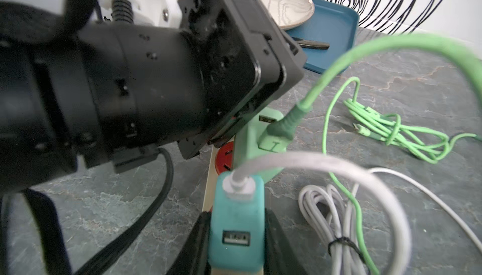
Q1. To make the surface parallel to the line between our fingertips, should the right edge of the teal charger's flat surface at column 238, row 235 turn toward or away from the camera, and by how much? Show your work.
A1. Normal (right, down, forward): [-0.03, -0.31, -0.95]
Line between the fingertips: [1.00, 0.01, 0.02]
Result: Turn it away from the camera by 3°

